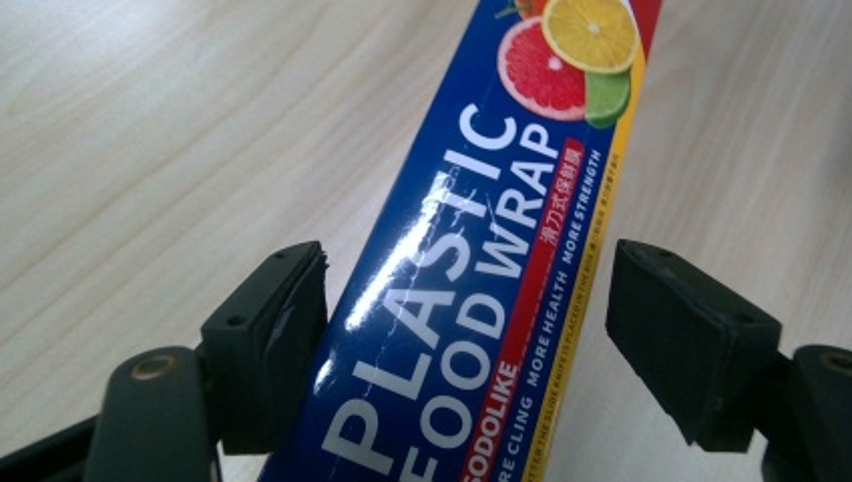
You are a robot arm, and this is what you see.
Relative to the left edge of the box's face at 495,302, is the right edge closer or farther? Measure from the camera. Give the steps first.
Normal (right, down, forward): (0.10, -0.21, -0.97)
Result: Farther
